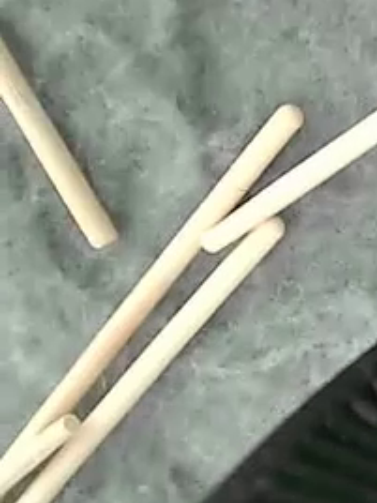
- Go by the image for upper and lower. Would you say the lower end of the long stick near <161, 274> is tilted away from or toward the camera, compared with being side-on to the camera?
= away from the camera
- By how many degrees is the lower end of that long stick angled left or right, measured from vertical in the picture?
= 38 degrees left
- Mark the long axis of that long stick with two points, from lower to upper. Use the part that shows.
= <5, 474> and <296, 107>
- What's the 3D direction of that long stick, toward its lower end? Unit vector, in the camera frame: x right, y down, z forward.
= x=-0.52, y=0.72, z=0.47
